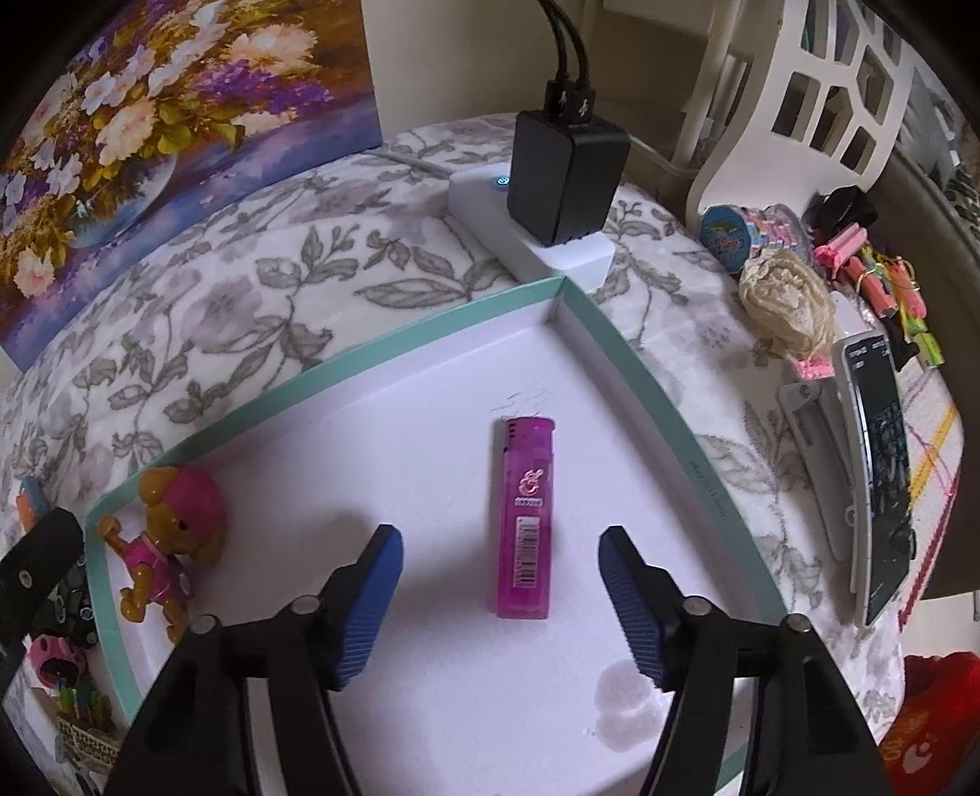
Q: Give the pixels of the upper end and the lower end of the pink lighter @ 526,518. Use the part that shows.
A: 529,415 and 521,620
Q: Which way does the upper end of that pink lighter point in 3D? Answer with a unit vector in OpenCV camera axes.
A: x=0.06, y=-0.87, z=0.48
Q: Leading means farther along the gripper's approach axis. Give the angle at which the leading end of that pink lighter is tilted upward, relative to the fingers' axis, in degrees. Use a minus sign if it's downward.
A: 51
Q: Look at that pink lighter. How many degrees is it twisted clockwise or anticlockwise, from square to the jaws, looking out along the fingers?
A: 4 deg clockwise
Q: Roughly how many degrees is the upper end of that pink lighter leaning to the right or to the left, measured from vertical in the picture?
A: 2 deg right
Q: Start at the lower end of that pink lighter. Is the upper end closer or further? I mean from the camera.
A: further
